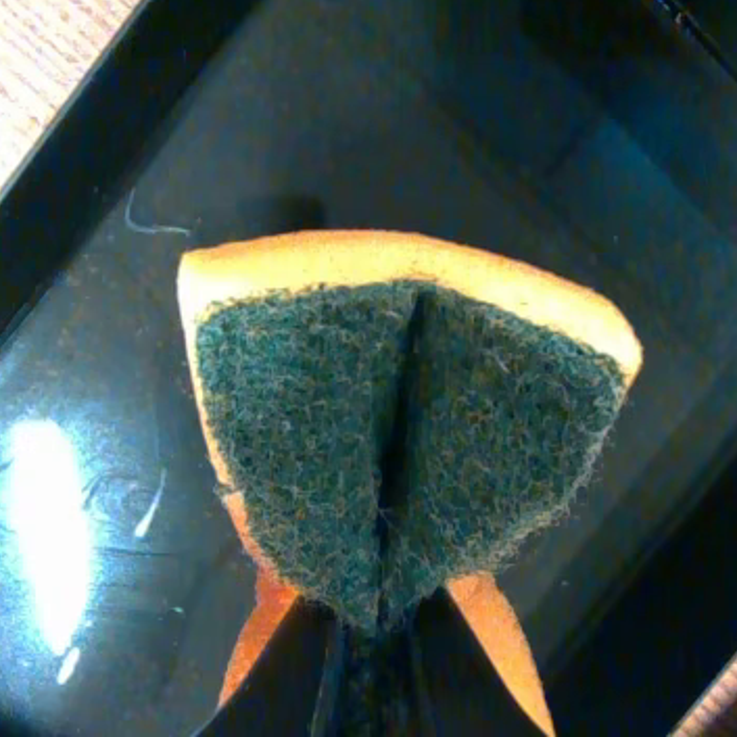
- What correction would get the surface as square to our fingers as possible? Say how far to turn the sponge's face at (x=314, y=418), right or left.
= Turn it left by 4 degrees
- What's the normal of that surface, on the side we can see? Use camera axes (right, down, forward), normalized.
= (0.05, 0.07, -1.00)
